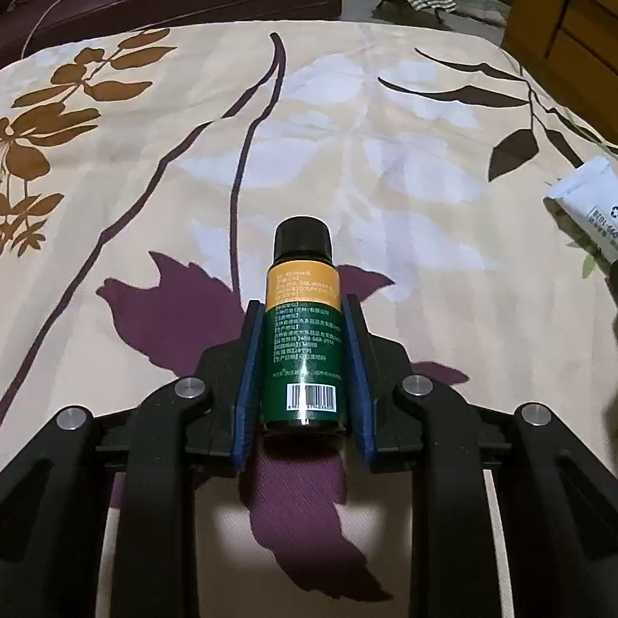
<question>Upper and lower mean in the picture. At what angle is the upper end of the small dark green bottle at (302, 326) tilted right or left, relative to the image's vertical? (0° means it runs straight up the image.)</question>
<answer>left by 1°</answer>
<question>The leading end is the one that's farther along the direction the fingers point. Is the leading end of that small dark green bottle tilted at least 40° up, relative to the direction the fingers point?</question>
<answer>nope</answer>
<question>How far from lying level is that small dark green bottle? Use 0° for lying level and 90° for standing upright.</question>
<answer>3°</answer>
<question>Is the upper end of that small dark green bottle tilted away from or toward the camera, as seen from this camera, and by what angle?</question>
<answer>away by 29°</answer>
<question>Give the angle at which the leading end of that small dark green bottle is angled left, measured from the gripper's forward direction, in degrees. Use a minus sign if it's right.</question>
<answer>0</answer>
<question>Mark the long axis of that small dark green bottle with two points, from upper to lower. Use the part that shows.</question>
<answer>(301, 216) and (304, 435)</answer>
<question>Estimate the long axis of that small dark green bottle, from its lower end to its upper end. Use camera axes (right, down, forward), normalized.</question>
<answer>x=-0.02, y=-0.87, z=0.49</answer>
